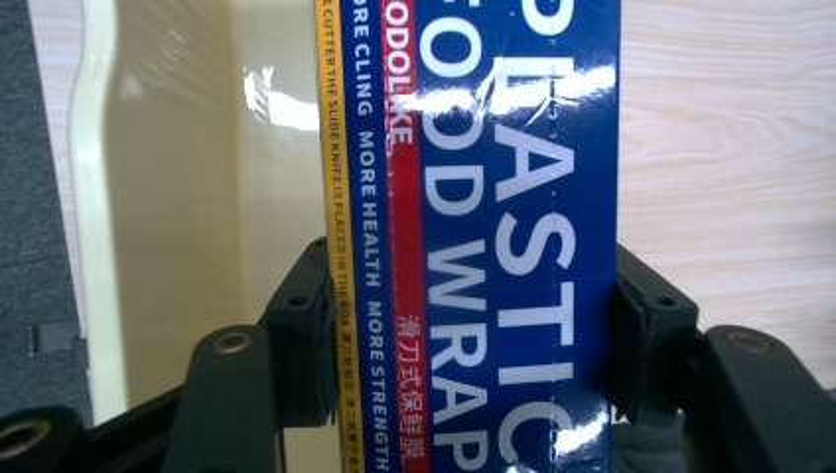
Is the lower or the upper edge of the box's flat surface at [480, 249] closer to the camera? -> the upper edge
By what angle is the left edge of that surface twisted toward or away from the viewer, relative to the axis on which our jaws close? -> 4 degrees toward the viewer
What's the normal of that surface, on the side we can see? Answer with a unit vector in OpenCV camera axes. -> x=0.07, y=0.14, z=-0.99
